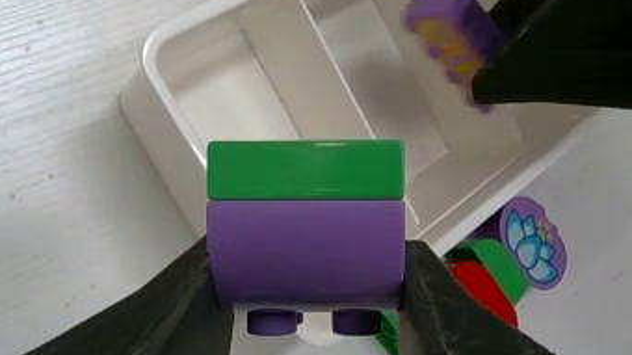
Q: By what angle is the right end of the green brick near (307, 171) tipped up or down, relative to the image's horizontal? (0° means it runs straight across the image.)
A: 1° up.
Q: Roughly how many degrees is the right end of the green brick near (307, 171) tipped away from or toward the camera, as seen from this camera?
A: 4° toward the camera.
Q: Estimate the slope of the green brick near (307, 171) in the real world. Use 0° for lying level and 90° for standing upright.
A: 32°.
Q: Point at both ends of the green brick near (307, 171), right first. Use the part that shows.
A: (404, 170) and (208, 172)
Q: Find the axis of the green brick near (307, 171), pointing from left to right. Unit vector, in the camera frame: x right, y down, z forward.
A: x=1.00, y=-0.01, z=-0.05
